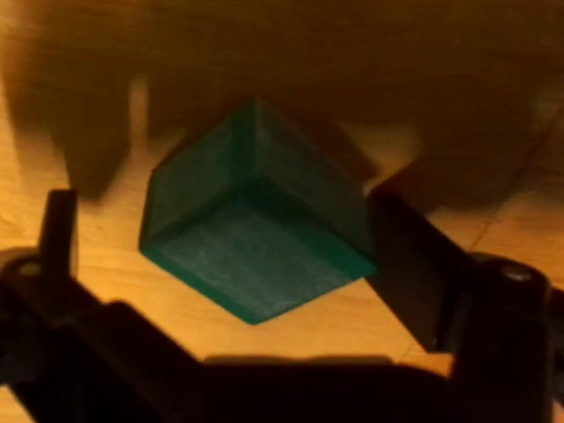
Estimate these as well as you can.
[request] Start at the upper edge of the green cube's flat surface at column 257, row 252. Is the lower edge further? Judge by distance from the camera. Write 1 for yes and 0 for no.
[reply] 1
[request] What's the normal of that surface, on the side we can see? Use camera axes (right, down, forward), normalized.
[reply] (0.03, 0.70, -0.71)
